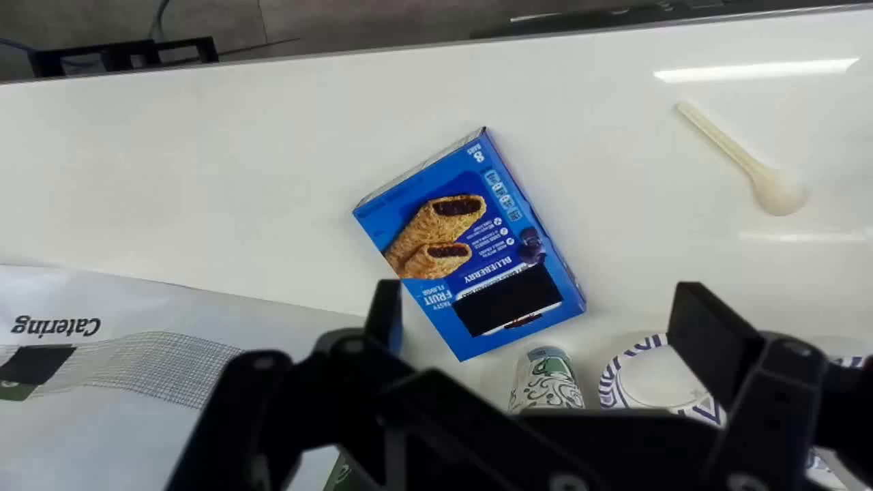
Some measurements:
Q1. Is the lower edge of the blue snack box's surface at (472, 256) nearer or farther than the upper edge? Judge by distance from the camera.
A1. farther

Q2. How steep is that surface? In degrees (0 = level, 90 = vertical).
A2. 1°

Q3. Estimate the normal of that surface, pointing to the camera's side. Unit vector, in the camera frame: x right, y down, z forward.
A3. x=-0.17, y=0.43, z=-0.89

